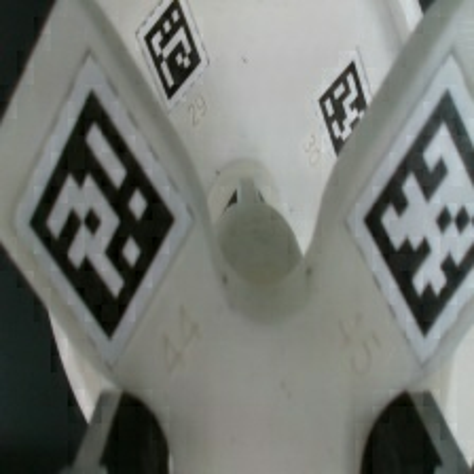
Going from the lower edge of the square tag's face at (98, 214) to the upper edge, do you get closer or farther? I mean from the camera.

closer

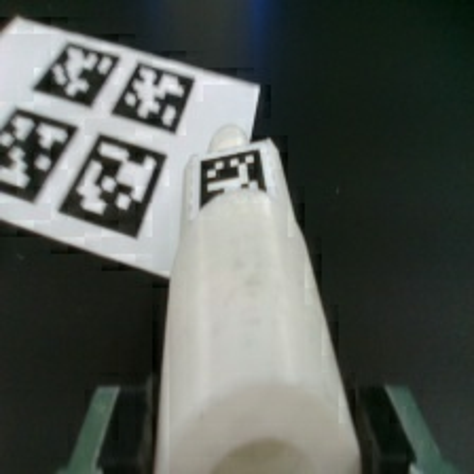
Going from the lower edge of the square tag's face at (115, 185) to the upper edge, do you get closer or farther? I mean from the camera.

farther

